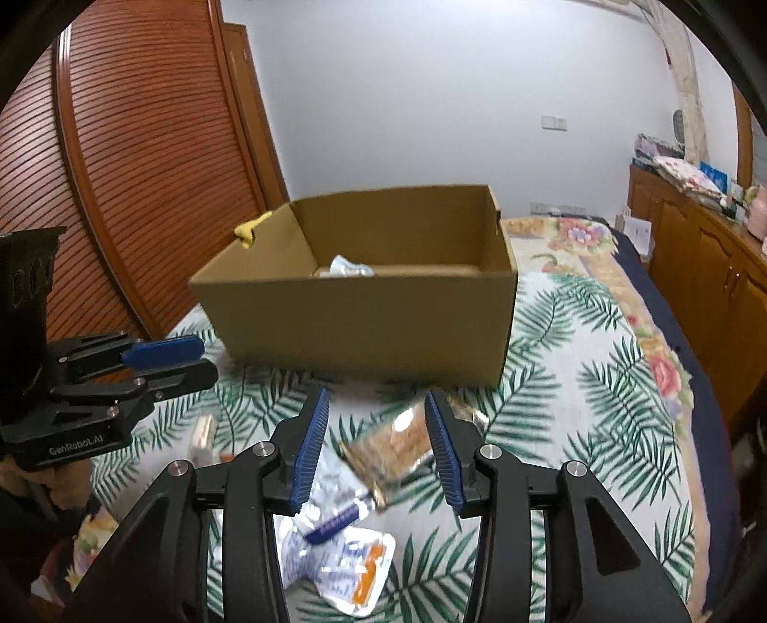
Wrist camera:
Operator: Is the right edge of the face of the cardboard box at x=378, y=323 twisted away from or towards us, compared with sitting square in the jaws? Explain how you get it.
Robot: Normal (right, down, forward): (-0.22, 0.65, -0.73)
Line between the fingertips: (1.00, 0.00, 0.03)
Result: towards us
